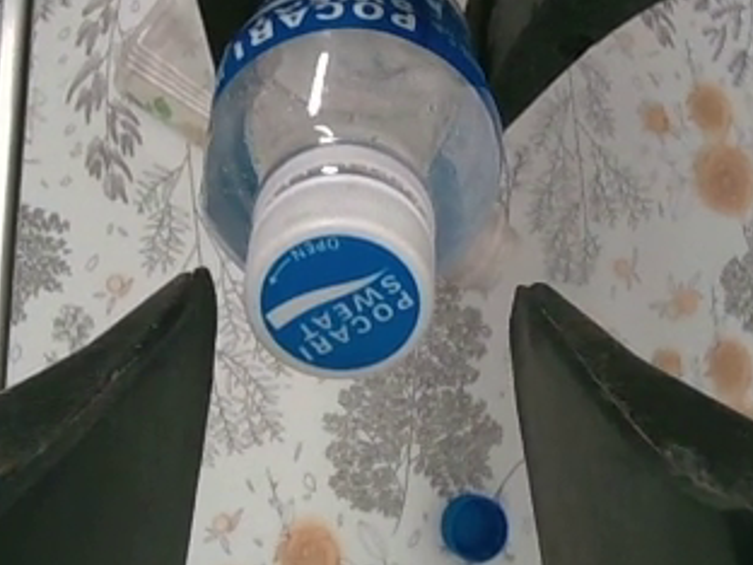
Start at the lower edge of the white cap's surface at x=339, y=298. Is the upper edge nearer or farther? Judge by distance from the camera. Nearer
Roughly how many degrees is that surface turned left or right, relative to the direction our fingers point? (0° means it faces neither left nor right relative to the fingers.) Left by 1 degree
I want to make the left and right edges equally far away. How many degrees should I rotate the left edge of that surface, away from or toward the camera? Turn it toward the camera by 4 degrees
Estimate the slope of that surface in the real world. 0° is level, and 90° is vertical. 42 degrees
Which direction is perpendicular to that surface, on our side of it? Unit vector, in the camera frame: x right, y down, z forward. [-0.02, 0.51, -0.86]
